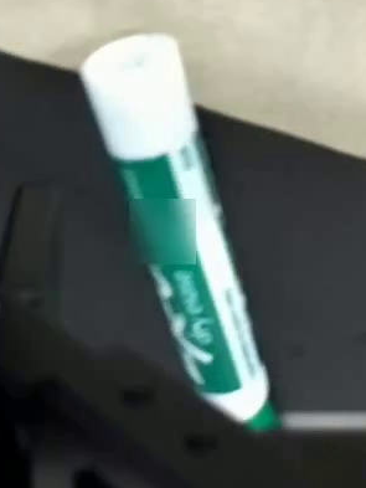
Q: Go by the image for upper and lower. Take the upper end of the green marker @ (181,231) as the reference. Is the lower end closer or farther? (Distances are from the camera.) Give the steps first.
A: Ends: lower (244,435); upper (122,38)
Axis, upper to lower (right, down, forward): (0.24, 0.79, 0.57)
Result: Farther.
